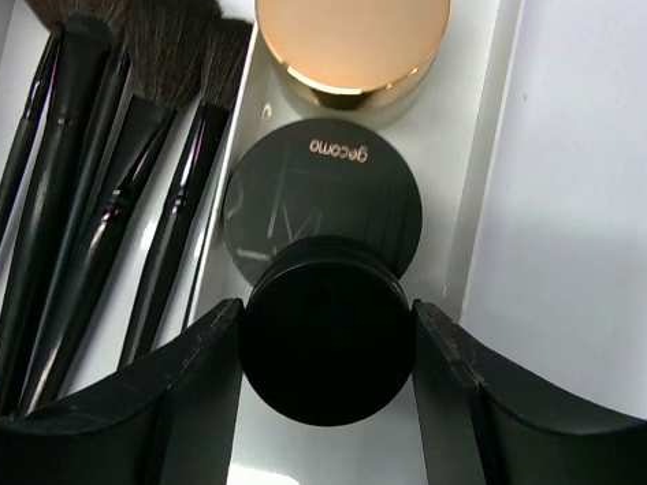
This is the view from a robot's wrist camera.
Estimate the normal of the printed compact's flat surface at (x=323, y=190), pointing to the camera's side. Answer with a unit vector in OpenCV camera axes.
(-0.08, 0.06, -1.00)
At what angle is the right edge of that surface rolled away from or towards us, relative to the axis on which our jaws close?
towards by 3 degrees
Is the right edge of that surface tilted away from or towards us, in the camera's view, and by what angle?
towards by 4 degrees
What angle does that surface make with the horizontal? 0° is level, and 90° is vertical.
6 degrees
